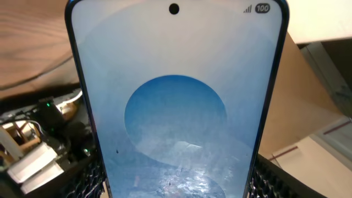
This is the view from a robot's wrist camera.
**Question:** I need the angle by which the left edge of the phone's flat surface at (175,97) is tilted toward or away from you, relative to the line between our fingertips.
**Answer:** 2 degrees away

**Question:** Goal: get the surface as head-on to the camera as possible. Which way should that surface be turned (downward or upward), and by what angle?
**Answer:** turn it 23 degrees up

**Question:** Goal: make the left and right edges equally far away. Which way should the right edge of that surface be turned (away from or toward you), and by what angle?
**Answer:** turn it 3 degrees away from me

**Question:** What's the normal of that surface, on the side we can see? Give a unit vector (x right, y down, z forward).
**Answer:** [-0.05, 0.39, -0.92]

